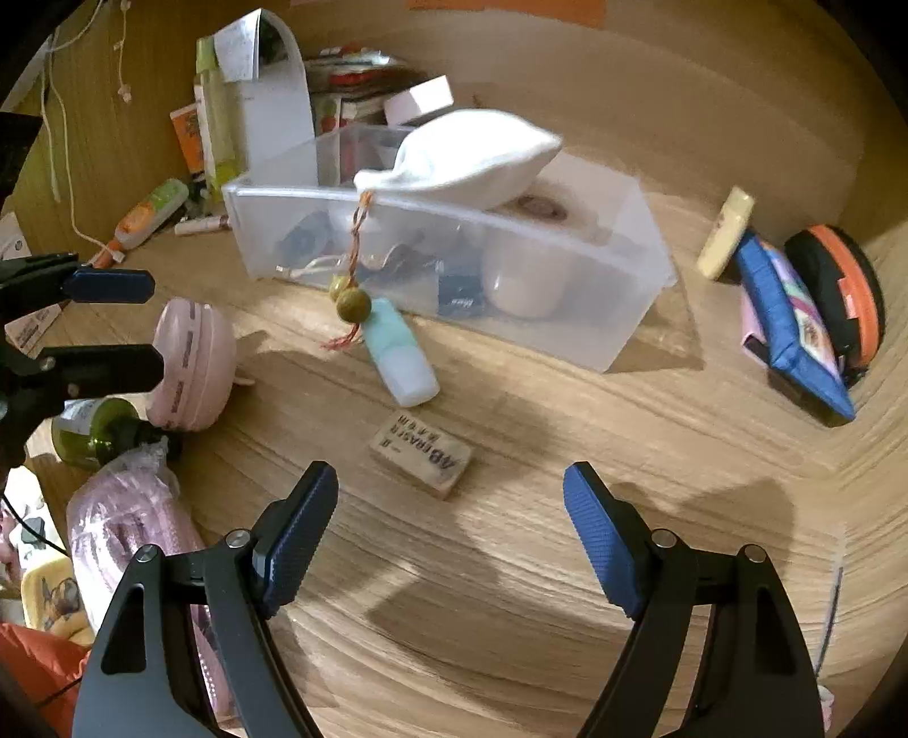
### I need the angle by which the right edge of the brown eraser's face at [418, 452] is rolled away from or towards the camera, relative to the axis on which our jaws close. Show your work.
Normal (right, down, forward): [0.05, -0.61, -0.79]
Line between the fingertips: [1.00, 0.00, 0.02]
Result: Away by 2 degrees

